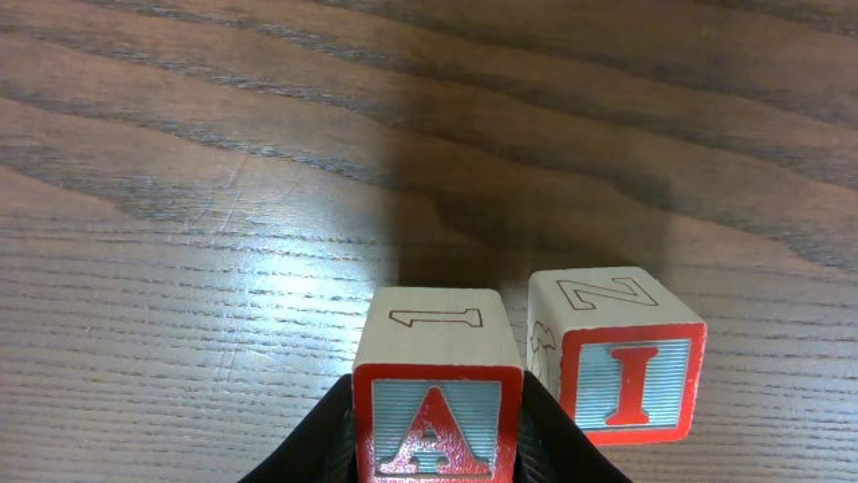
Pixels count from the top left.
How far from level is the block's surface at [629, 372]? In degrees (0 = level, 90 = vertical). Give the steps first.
Normal (right, down, forward): (-0.03, 0.28, -0.96)
Up: (0.00, 0.31, -0.95)
Result: 2 degrees.
